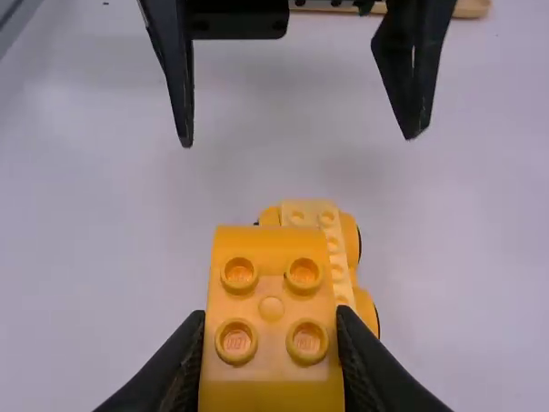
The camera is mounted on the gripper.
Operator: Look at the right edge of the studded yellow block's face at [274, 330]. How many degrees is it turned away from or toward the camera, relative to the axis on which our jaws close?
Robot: away from the camera by 3°
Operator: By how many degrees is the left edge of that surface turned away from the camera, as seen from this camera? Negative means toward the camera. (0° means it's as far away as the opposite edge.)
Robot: -3
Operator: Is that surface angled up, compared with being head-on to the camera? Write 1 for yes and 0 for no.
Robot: 1
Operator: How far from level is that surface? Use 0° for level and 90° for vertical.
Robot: 2°
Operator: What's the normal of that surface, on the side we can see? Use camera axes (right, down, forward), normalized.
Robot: (0.05, -0.58, -0.82)
